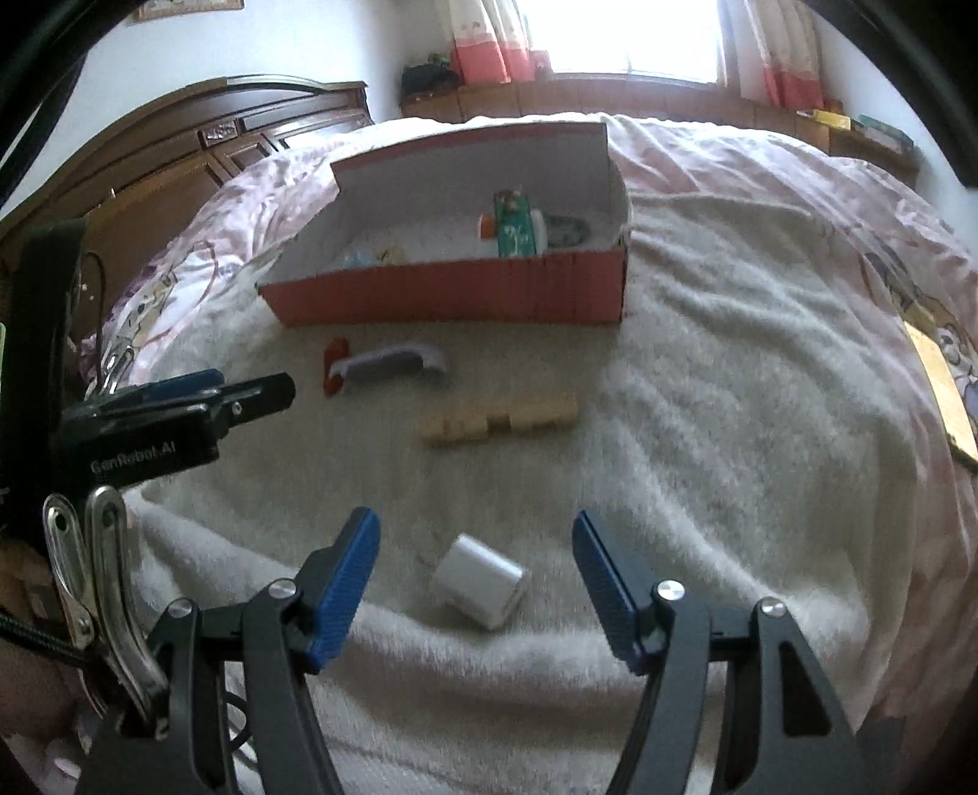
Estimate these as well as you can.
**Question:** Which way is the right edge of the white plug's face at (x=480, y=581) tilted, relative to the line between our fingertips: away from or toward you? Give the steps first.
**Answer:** Normal (right, down, forward): [-0.21, -0.46, -0.86]
Line between the fingertips: [1.00, 0.00, 0.04]
Result: Toward me

